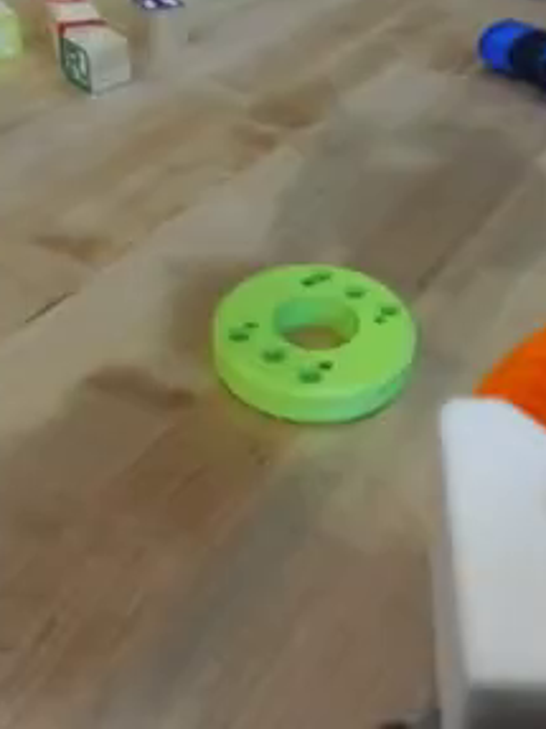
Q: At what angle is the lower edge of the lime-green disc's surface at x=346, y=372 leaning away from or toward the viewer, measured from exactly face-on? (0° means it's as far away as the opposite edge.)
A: 48 deg toward
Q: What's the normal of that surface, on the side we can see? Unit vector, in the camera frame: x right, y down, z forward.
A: (0.04, -0.74, -0.67)
